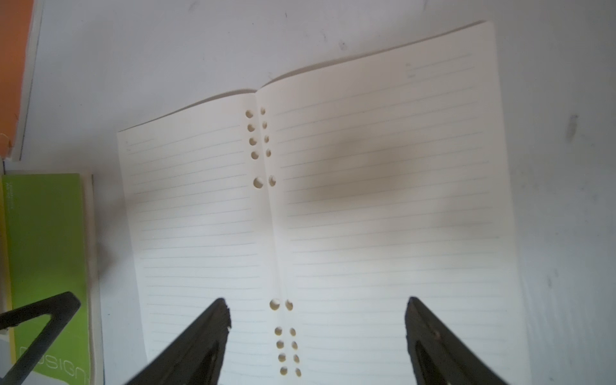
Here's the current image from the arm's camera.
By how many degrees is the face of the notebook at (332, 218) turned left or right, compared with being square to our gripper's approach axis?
Left by 15°
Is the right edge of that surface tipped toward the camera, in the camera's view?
Yes
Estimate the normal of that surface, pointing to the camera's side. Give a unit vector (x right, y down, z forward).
x=-0.26, y=0.05, z=-0.97
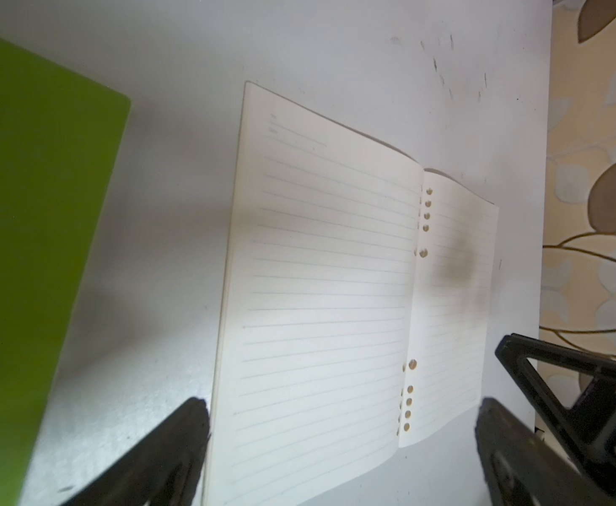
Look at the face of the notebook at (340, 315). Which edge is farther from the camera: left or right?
Right
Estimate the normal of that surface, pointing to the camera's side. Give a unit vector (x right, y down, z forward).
x=0.55, y=0.06, z=-0.84
